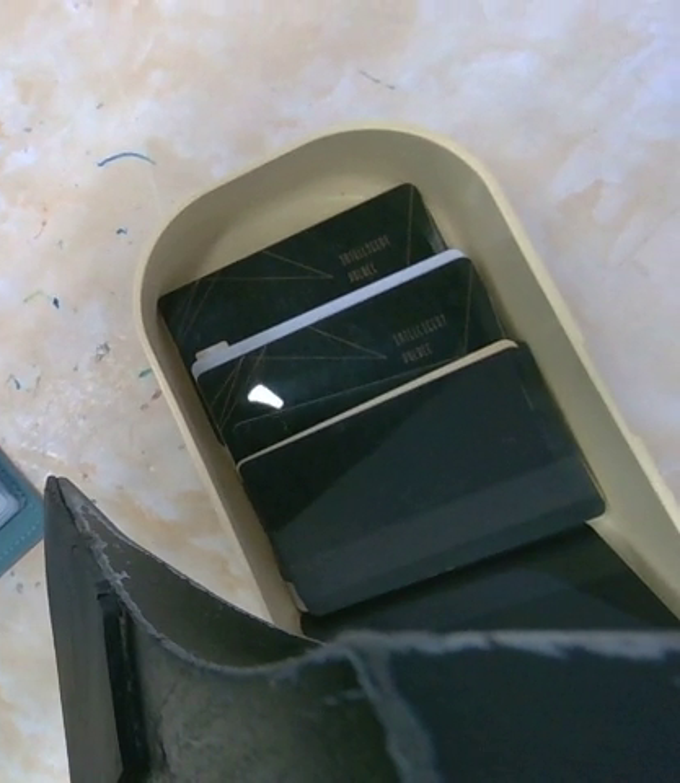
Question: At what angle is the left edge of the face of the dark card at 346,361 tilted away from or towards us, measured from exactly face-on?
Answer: Towards us by 8°

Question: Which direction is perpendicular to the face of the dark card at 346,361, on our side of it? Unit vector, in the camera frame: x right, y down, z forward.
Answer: (0.14, -0.01, -0.99)

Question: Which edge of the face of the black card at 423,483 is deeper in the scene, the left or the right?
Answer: The right edge

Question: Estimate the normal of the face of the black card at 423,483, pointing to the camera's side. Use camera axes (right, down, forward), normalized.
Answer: (0.16, 0.05, -0.99)

